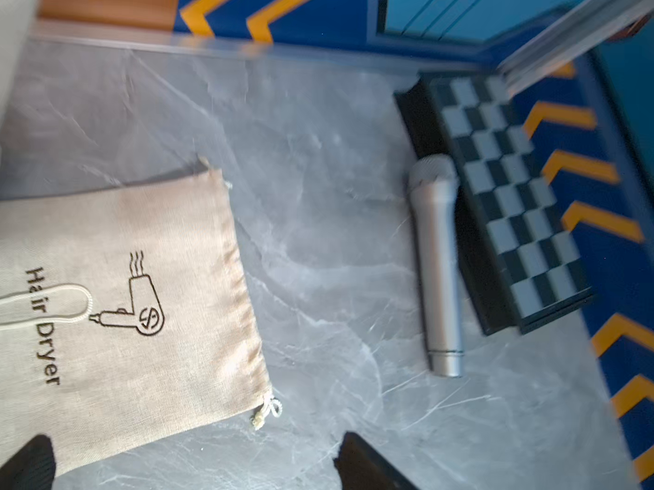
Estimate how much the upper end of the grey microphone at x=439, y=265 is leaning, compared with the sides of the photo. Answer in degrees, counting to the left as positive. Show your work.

Ends: upper x=430, y=155; lower x=448, y=377
Result: 5

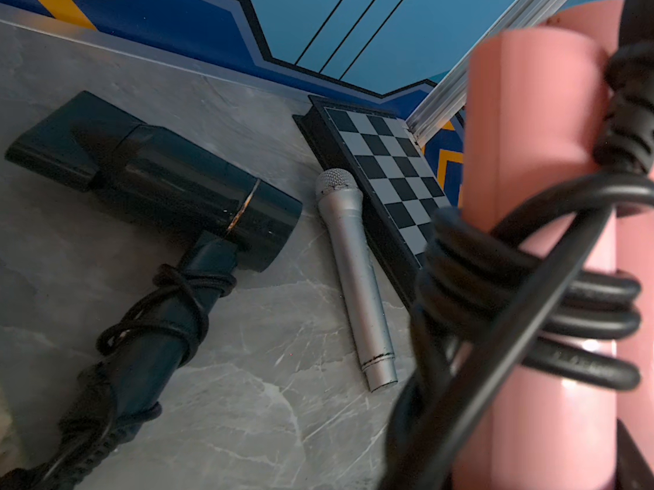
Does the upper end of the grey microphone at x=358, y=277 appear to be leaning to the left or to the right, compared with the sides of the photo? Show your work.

Ends: upper x=331, y=169; lower x=384, y=386
Result: left

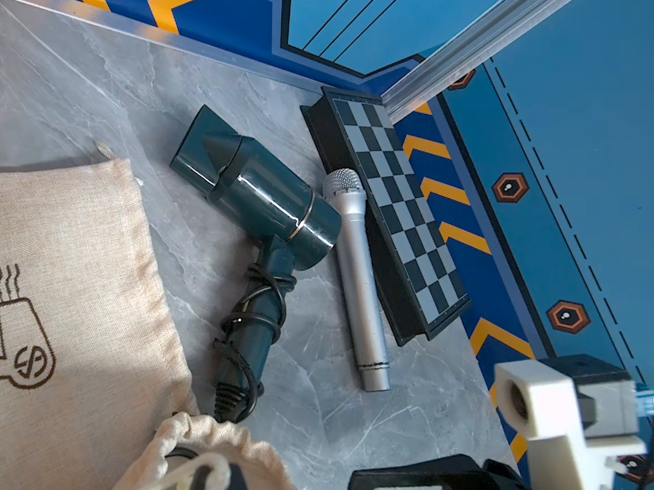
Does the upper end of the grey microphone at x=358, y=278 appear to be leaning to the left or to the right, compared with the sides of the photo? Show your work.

Ends: upper x=341, y=168; lower x=375, y=391
Result: left

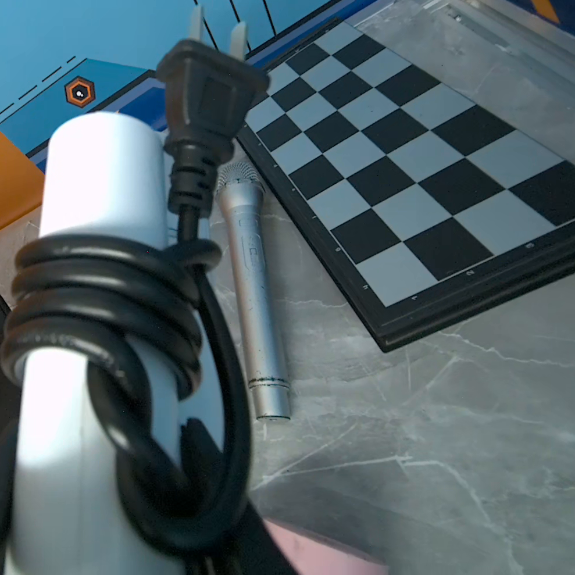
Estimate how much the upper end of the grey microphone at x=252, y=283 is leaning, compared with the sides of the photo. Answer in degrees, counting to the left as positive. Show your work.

Ends: upper x=238, y=160; lower x=268, y=419
Result: 7

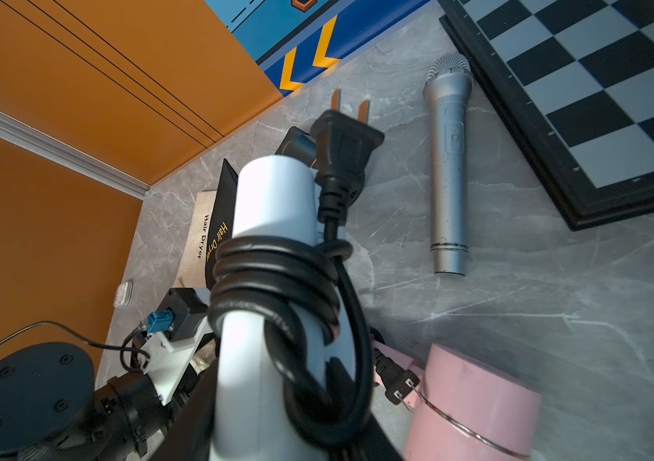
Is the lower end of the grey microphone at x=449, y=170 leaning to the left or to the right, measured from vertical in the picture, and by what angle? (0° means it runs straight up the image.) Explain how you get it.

Ends: lower x=451, y=274; upper x=446, y=55
Result: right by 1°

